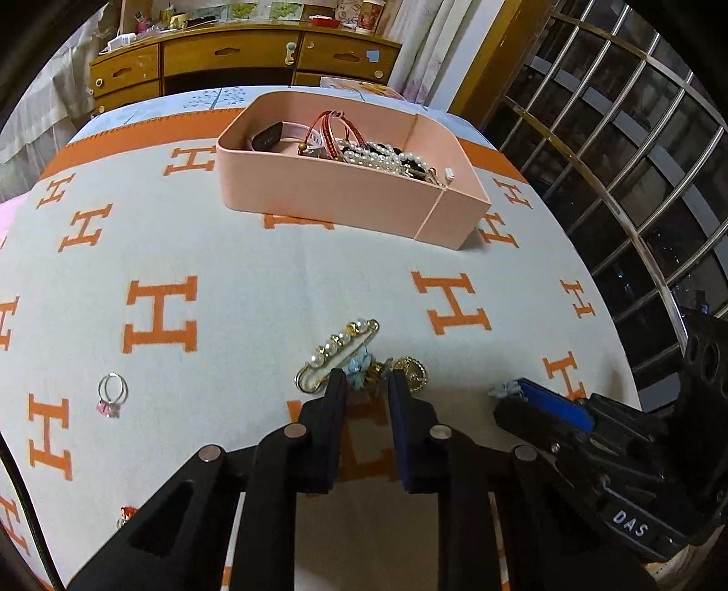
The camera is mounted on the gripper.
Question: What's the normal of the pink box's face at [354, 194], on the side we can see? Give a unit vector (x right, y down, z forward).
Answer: [-0.01, 0.85, -0.52]

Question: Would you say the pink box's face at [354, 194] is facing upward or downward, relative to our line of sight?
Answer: Downward

